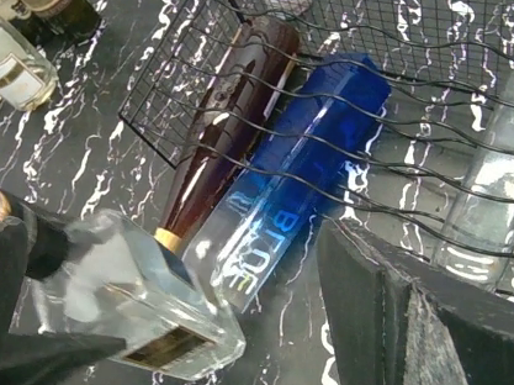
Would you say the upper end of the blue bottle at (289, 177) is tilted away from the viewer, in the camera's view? yes
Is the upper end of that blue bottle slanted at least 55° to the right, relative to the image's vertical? no
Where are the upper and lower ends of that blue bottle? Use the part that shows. (369, 56) and (212, 293)
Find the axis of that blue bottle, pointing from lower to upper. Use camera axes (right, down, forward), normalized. [0.55, -0.82, 0.18]
